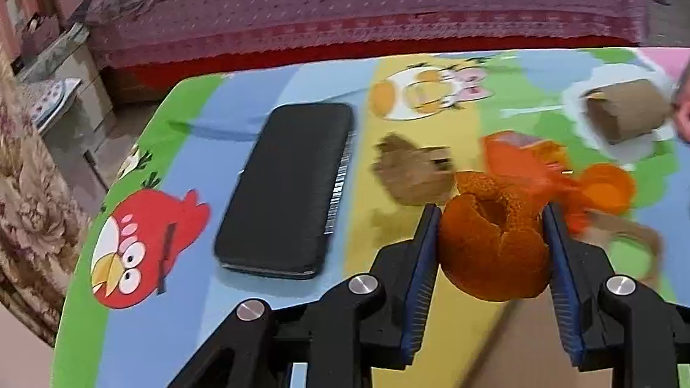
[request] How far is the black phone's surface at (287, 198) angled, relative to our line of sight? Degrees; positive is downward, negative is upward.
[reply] -40
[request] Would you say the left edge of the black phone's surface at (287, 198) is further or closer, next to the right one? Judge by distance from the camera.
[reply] Further.
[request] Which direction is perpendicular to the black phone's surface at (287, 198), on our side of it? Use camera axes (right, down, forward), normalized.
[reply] (-0.21, -0.61, -0.76)
